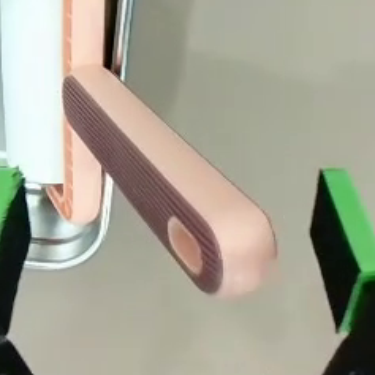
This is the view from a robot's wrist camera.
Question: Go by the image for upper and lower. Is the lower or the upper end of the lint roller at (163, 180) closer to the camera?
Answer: the lower end

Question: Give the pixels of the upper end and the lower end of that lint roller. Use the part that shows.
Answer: (68, 74) and (262, 282)

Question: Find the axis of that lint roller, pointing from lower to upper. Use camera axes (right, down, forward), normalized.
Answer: (-0.49, -0.51, 0.71)

